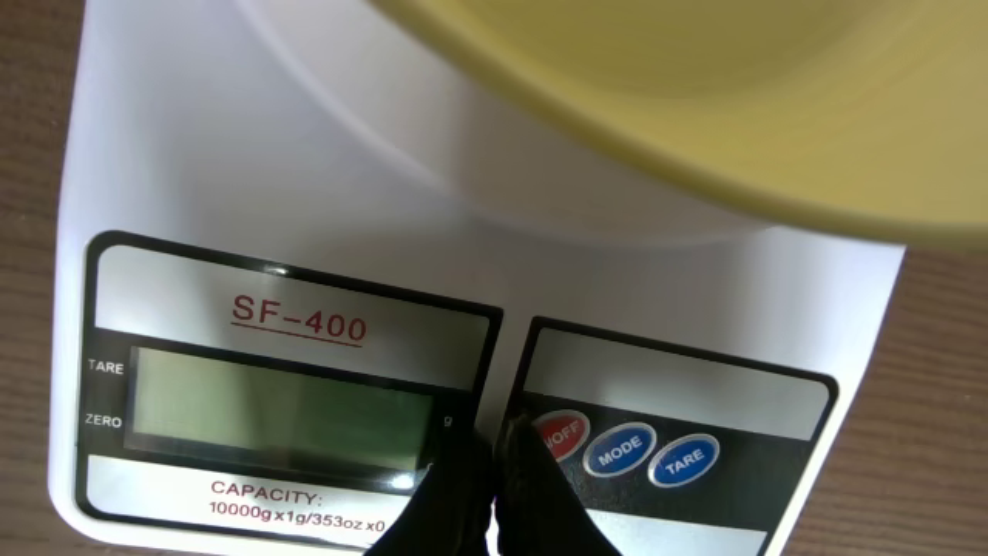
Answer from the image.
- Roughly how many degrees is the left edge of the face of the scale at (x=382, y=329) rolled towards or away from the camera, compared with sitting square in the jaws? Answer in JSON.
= {"direction": "towards", "degrees": 7}
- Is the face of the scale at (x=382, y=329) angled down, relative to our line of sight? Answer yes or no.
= yes
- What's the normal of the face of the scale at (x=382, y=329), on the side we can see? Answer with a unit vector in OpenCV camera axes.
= (0.11, 0.26, -0.96)
